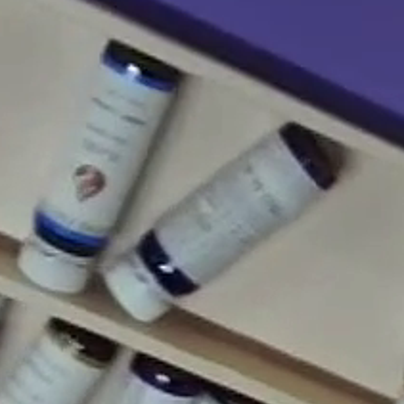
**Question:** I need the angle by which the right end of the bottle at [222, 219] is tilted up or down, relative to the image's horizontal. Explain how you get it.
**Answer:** Ends: right [328, 140]; left [116, 300]
Result: Up by 37°.

